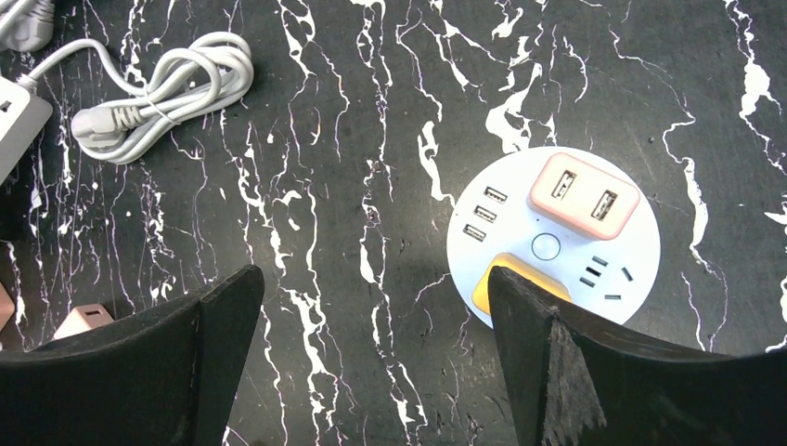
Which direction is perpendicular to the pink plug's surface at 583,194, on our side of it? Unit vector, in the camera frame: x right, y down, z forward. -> [-0.33, 0.00, -0.94]
